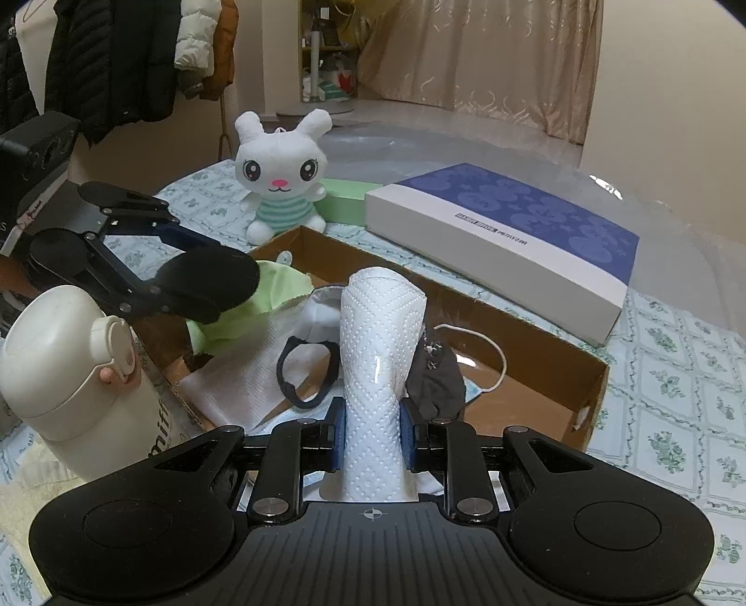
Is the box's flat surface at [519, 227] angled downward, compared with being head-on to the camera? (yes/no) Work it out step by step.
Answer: Normal (right, down, forward): x=0.01, y=-0.78, z=-0.63
Result: no
